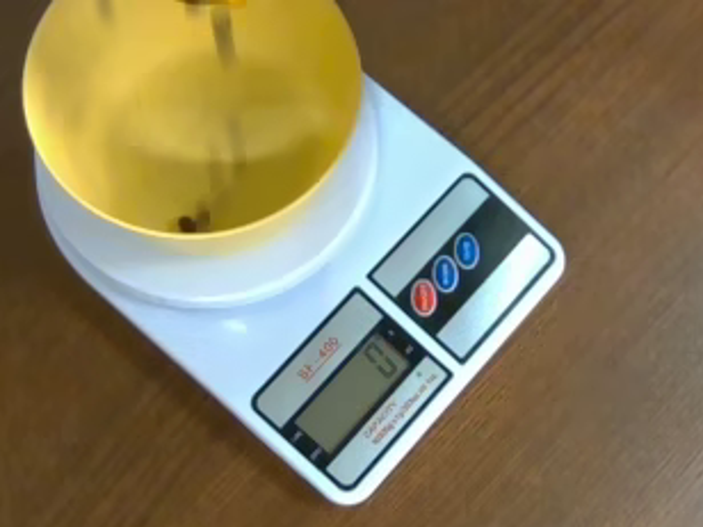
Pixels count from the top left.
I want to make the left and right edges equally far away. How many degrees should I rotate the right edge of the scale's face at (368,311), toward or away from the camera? turn it toward the camera by 9 degrees
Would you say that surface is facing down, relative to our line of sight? no
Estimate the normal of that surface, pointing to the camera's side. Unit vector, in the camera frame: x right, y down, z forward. x=0.13, y=-0.31, z=-0.94
